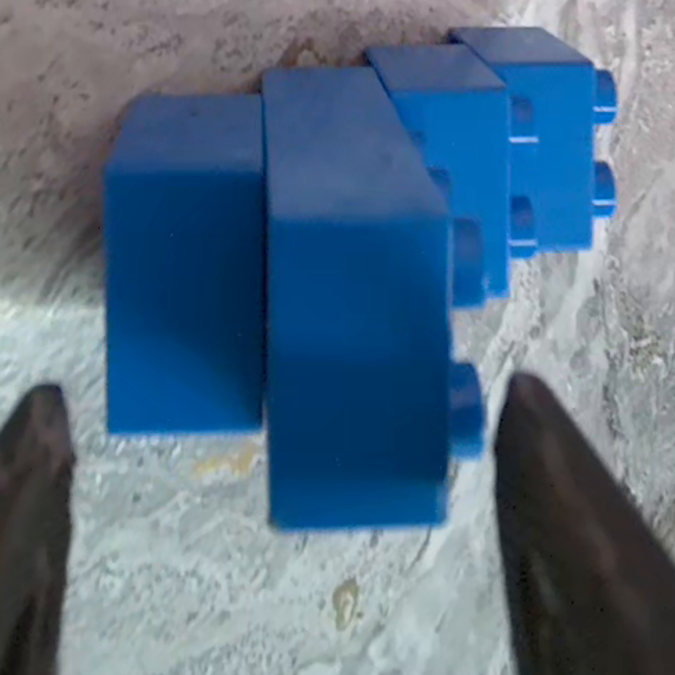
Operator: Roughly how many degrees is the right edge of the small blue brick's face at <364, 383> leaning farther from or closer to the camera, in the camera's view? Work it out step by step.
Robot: Normal (right, down, forward): (0.11, 0.43, -0.90)
Result: 9° farther
